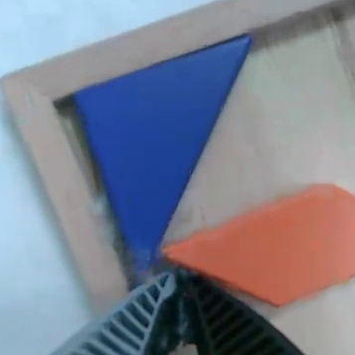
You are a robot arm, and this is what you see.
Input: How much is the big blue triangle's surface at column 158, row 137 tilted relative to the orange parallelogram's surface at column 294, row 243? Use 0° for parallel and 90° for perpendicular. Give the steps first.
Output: Normal (right, down, forward): [0.02, -0.01, -1.00]
Other normal: [0.01, -0.04, -1.00]
Result: 2°
